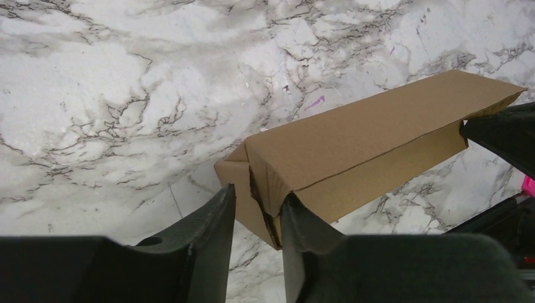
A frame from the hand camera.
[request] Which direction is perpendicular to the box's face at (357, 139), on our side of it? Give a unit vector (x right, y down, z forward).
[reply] [-0.03, -0.78, -0.62]
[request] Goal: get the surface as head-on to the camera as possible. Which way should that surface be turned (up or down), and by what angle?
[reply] Turn it 55 deg down.
